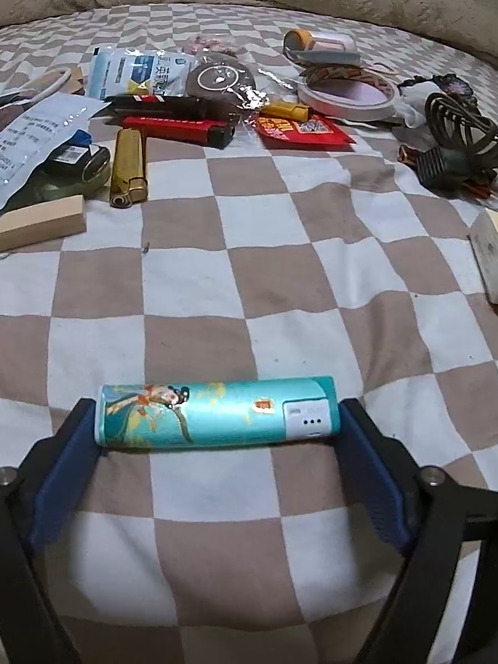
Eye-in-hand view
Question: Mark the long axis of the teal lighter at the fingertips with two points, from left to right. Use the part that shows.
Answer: x=94, y=419 and x=337, y=404

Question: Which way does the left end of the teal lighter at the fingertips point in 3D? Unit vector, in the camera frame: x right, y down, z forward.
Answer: (-0.99, 0.06, -0.14)

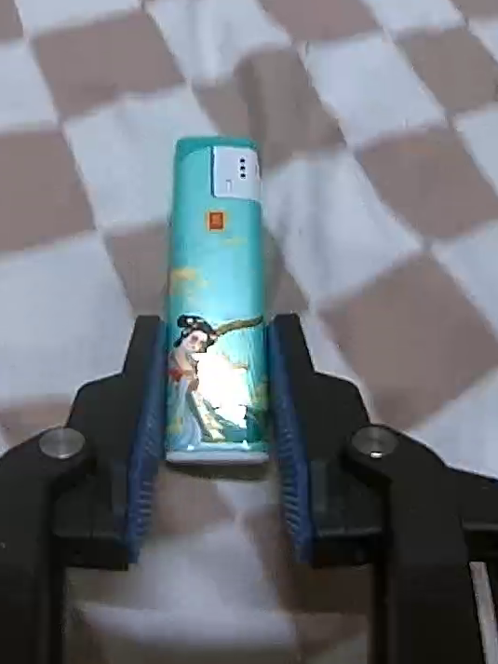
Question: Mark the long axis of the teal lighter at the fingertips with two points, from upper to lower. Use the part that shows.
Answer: x=218, y=137 and x=217, y=463

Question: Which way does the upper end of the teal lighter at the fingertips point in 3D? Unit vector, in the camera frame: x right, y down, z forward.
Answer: (-0.02, -0.95, 0.30)

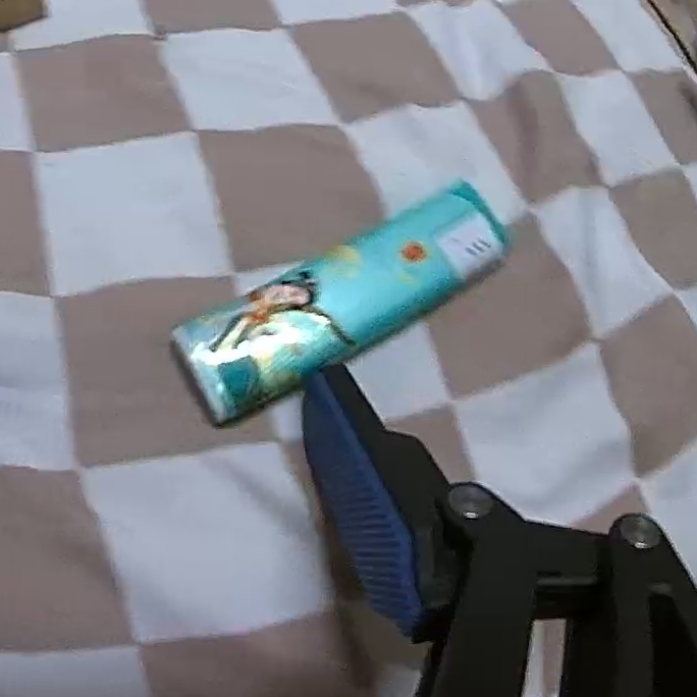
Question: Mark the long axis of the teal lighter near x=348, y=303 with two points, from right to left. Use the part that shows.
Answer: x=497, y=212 and x=193, y=386

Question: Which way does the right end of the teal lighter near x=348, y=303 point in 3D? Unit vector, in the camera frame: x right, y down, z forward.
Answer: (0.80, -0.46, 0.38)

